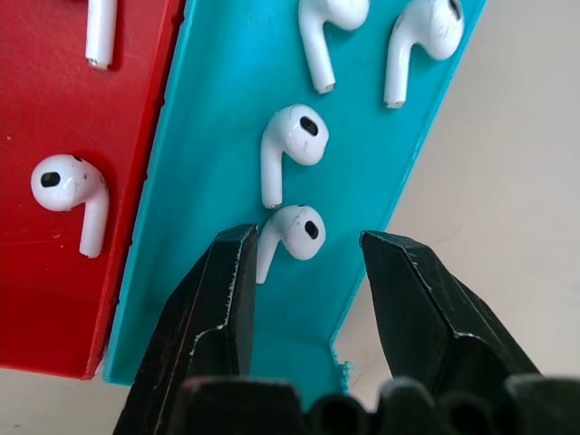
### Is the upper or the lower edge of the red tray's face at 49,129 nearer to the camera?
The upper edge

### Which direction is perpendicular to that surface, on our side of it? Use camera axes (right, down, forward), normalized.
x=0.10, y=0.33, z=-0.94

